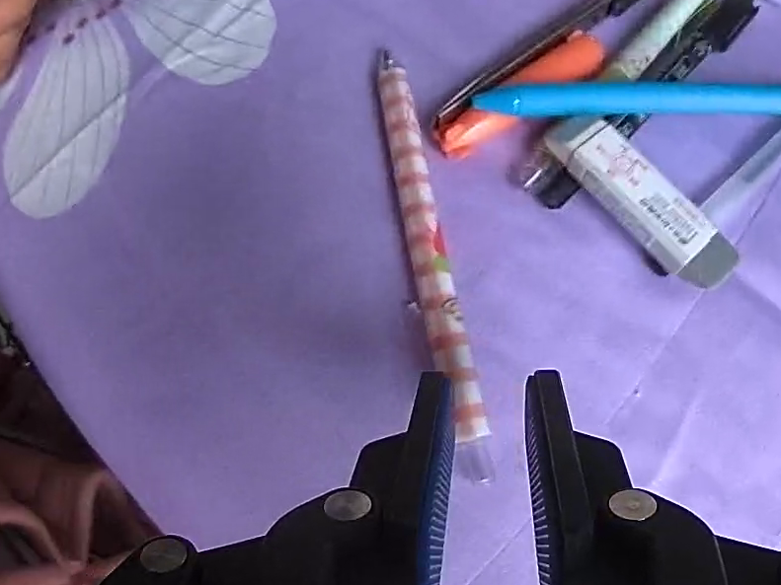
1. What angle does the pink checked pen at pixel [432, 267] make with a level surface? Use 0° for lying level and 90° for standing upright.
0 degrees.
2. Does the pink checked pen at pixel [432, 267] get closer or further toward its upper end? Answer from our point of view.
Further.
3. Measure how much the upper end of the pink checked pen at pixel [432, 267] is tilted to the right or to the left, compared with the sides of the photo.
Left by 13 degrees.
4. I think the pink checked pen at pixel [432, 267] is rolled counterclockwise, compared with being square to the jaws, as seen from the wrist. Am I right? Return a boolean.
True
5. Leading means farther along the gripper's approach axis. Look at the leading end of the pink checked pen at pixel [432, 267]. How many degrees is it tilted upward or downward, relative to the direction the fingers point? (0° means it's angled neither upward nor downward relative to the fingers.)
Up by 51 degrees.
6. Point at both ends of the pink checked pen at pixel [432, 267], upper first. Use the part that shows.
[384, 51] and [486, 481]
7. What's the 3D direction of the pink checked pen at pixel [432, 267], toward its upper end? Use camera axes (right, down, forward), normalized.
x=-0.19, y=-0.92, z=0.34
